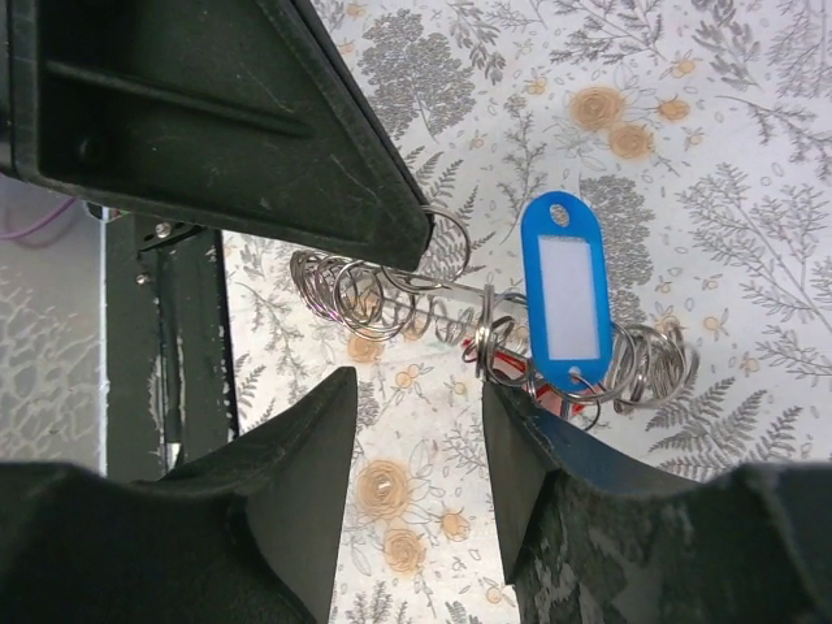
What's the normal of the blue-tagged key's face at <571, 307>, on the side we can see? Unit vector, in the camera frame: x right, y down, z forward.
[0.02, -0.17, -0.99]
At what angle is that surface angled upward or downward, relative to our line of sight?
Up by 11 degrees
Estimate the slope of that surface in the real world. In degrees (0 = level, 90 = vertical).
19 degrees
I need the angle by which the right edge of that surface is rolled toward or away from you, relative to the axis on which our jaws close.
Away by 2 degrees
